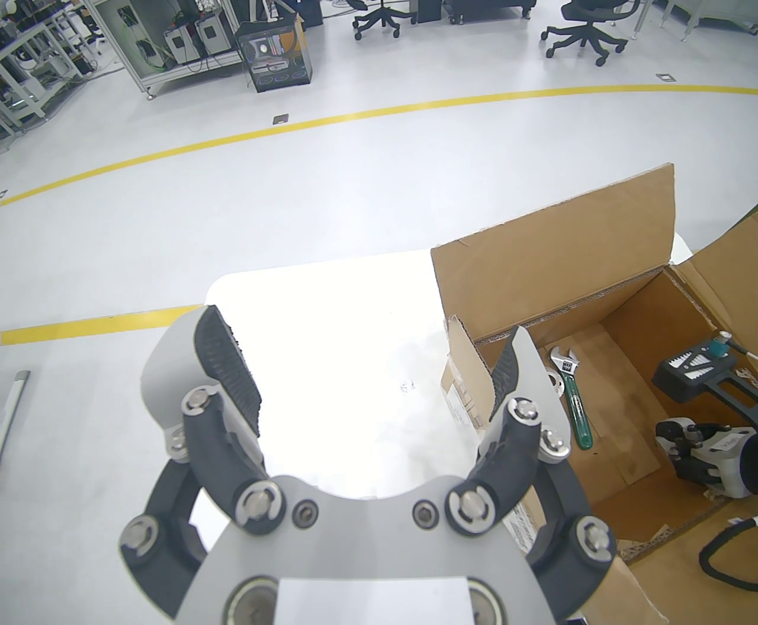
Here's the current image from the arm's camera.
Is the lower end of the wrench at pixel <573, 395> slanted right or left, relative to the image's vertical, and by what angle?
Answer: 14° right
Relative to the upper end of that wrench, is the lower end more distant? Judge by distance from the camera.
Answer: No
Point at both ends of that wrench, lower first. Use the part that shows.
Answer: <585, 449> and <560, 345>
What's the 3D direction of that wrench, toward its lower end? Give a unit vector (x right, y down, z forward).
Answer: (-0.01, 0.90, -0.43)
